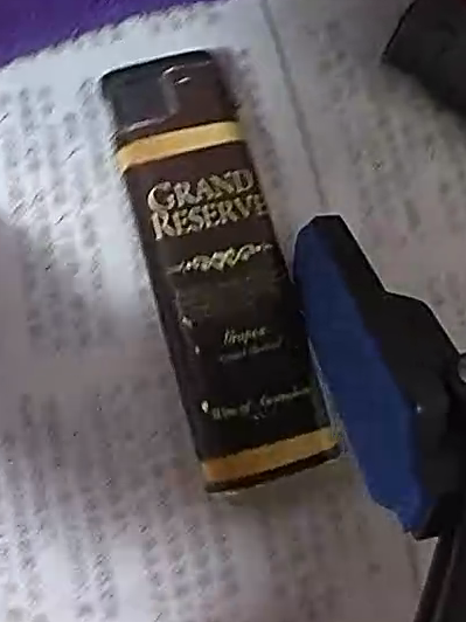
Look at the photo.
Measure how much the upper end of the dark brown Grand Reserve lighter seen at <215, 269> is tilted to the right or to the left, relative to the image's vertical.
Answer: 16 deg to the left
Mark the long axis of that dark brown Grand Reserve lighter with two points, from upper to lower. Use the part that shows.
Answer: <155, 59> and <272, 479>
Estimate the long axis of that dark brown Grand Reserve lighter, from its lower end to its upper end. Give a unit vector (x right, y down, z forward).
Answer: (-0.27, -0.96, 0.07)
